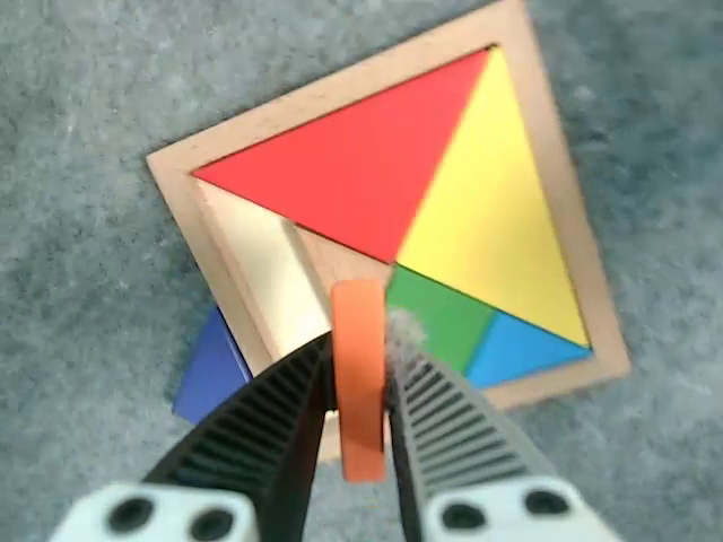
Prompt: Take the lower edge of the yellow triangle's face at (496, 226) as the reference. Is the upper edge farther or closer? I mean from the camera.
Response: Closer.

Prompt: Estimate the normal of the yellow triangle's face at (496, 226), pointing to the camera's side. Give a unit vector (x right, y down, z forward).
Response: (-0.04, 0.24, -0.97)

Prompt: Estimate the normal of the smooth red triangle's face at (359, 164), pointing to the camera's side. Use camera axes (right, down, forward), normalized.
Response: (-0.07, 0.25, -0.97)

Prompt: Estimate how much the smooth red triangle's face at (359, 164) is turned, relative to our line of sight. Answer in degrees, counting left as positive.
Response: 4

